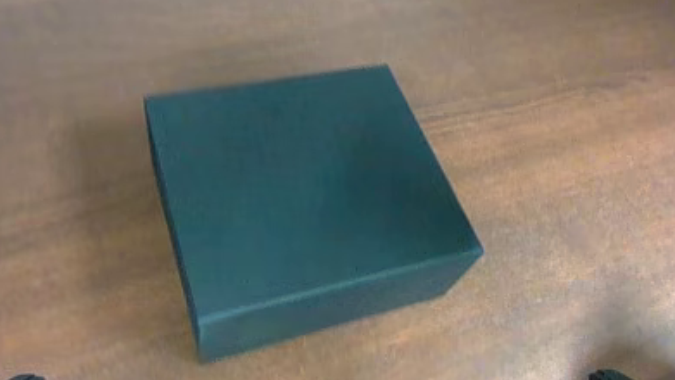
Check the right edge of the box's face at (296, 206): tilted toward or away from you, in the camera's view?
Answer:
away from me
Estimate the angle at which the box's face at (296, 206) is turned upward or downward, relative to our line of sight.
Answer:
upward by 31 degrees
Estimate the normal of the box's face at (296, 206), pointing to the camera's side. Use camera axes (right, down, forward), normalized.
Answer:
x=0.22, y=-0.54, z=-0.81
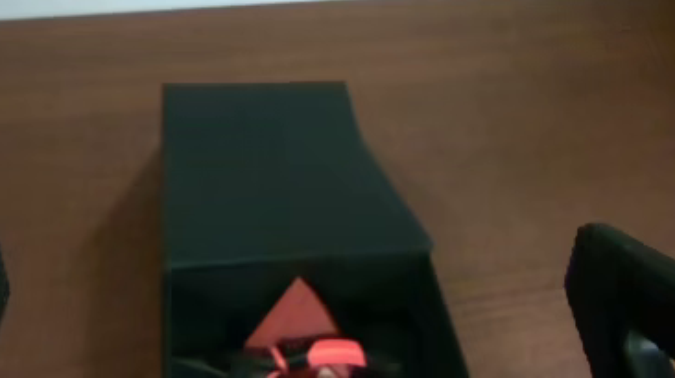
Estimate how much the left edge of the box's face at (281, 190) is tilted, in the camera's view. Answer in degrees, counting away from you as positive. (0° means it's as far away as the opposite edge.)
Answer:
-6
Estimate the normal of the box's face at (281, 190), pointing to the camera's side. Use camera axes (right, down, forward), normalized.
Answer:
x=0.10, y=-0.84, z=-0.54
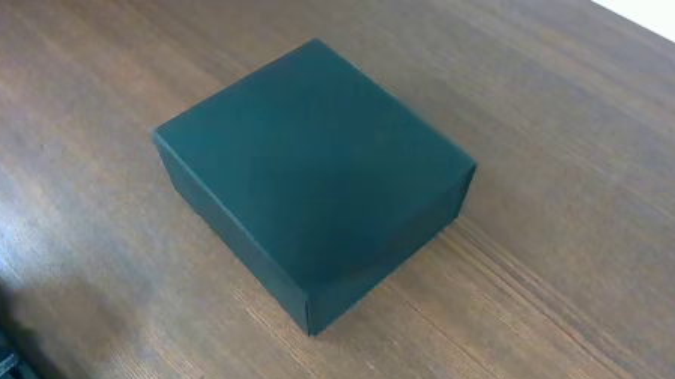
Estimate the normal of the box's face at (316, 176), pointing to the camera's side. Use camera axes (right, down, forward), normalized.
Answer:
x=0.01, y=-0.59, z=-0.81
